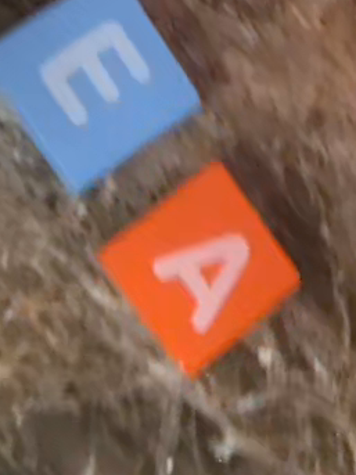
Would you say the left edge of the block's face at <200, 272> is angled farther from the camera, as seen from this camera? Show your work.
Normal (right, down, forward): [0.14, -0.05, -0.99]
Result: No
